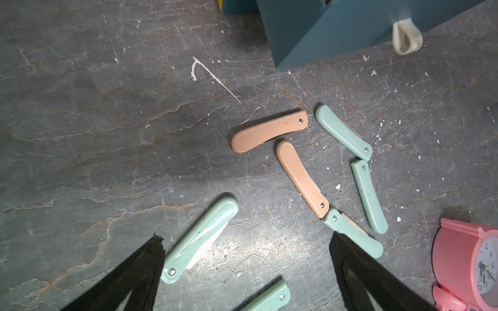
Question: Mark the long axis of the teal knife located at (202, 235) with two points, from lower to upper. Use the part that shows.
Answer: (163, 282) and (233, 197)

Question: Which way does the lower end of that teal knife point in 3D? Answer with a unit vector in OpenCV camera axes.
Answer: (-0.67, 0.73, -0.13)

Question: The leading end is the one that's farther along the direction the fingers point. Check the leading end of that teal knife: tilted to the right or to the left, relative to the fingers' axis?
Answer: Right

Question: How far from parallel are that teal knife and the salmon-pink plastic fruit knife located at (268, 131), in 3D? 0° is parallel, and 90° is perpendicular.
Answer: 27 deg

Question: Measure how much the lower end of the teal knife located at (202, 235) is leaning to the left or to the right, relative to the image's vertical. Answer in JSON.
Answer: {"direction": "left", "degrees": 40}

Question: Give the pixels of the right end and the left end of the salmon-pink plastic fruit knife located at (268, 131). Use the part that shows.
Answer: (307, 116) and (231, 145)

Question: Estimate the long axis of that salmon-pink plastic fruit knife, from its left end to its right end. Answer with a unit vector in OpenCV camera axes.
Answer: (0.90, -0.35, 0.27)

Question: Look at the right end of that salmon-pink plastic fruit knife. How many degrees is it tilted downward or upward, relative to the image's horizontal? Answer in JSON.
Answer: {"direction": "up", "degrees": 21}

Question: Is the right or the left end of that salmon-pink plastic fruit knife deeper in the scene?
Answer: Right

